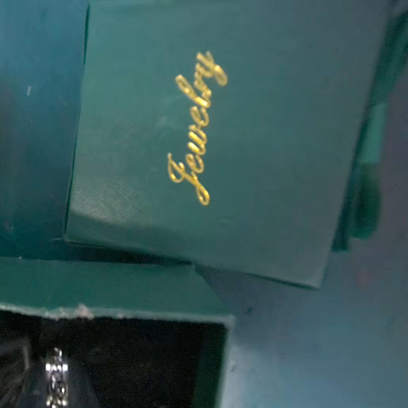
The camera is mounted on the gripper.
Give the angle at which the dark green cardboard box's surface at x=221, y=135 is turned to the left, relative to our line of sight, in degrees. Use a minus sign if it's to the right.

-14

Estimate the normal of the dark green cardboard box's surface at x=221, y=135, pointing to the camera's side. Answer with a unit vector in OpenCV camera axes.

x=0.21, y=0.03, z=-0.98

